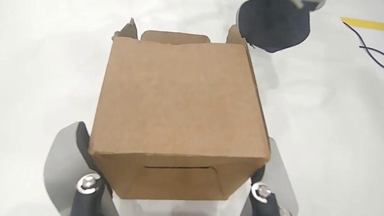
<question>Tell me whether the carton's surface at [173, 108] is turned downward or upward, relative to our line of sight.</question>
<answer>upward</answer>
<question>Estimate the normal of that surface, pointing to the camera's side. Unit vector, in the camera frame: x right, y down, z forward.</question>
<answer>x=0.09, y=-0.60, z=-0.80</answer>
